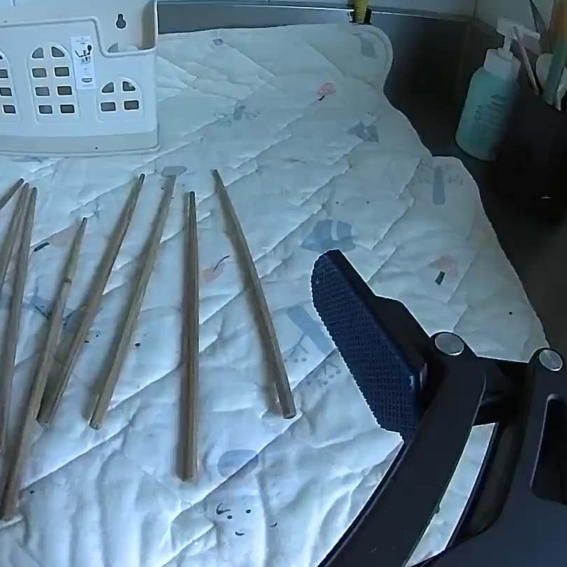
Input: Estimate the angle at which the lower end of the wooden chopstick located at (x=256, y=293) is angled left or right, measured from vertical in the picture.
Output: 17° right.
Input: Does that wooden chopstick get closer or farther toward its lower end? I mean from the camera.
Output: Closer.
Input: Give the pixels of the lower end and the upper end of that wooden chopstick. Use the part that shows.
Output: (x=292, y=418) and (x=215, y=168)
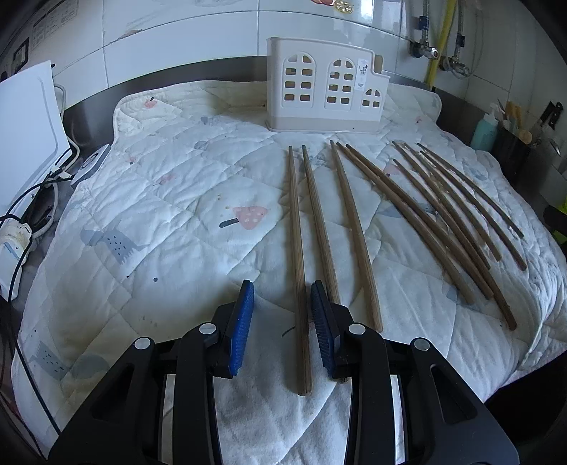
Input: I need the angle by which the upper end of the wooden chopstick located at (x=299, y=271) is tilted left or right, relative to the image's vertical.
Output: 3° left.
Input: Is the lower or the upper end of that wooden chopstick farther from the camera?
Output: Upper.
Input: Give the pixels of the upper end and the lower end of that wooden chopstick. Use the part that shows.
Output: (x=289, y=146) and (x=305, y=395)
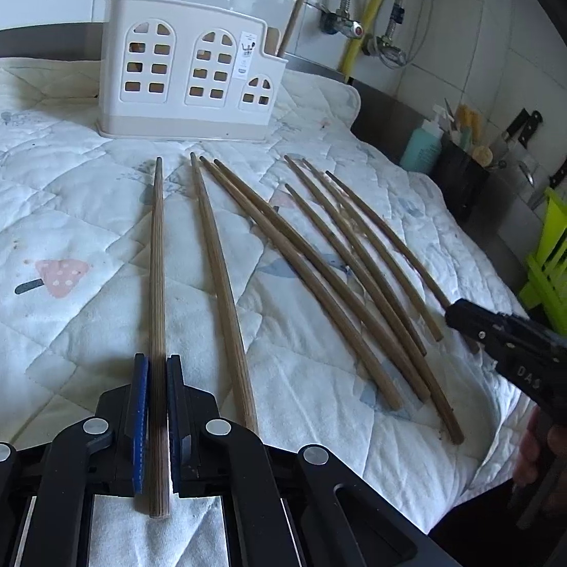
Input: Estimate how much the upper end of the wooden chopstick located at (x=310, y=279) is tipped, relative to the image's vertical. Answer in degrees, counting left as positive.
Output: 38
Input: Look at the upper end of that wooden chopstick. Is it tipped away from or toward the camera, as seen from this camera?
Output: Away.
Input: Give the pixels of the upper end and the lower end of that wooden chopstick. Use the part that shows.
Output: (x=203, y=161) and (x=398, y=408)
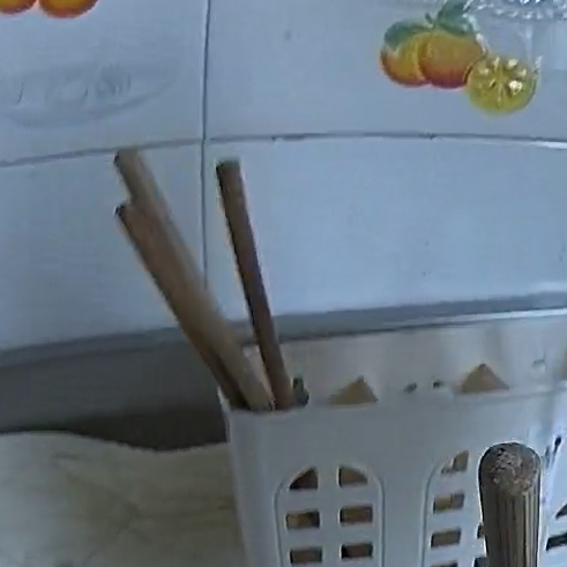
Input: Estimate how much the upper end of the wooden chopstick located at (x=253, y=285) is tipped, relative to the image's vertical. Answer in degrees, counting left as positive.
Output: 14
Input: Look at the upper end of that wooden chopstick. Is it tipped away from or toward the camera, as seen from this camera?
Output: Toward.
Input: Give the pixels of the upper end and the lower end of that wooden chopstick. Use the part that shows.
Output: (x=225, y=159) and (x=286, y=409)
